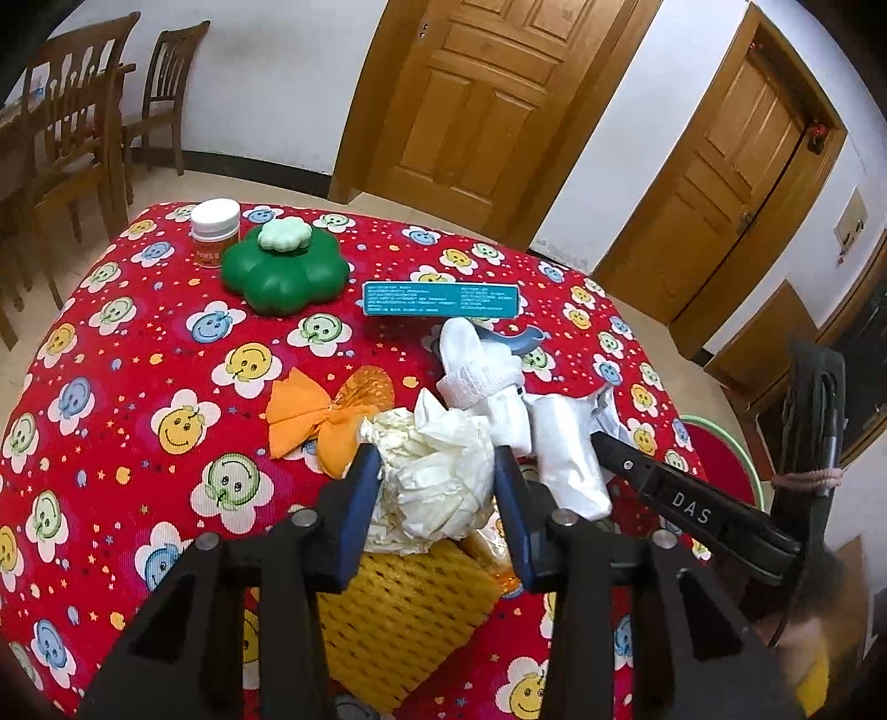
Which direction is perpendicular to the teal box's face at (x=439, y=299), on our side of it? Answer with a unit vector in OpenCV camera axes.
[0.00, 0.14, -0.99]
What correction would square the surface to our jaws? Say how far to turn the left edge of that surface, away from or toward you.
turn it 1° toward me
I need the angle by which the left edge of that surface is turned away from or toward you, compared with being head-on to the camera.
1° away
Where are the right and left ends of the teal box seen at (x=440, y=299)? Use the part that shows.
(x=518, y=302) and (x=363, y=299)
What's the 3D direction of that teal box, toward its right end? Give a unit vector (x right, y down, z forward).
[1.00, 0.02, 0.00]
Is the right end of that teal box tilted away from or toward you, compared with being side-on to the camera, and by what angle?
0°
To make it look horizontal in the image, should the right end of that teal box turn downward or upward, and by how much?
turn it 1° up
